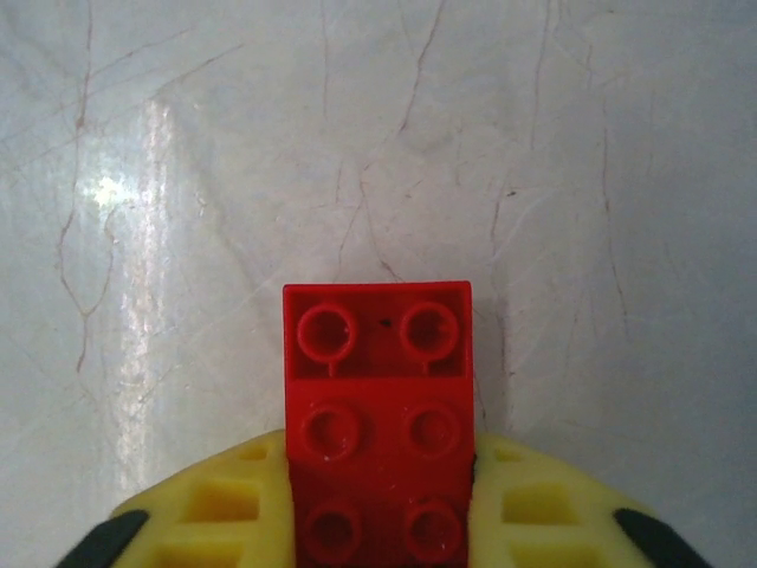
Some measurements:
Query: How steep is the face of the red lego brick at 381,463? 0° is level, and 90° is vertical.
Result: 1 degree
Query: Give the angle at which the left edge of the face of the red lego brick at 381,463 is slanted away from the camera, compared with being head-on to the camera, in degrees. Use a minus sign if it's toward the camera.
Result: -1
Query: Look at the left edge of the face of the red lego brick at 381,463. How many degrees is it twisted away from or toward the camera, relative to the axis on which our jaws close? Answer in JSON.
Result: {"direction": "none", "degrees": 0}
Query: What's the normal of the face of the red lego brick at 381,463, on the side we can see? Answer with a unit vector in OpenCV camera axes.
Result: (0.00, -0.01, -1.00)
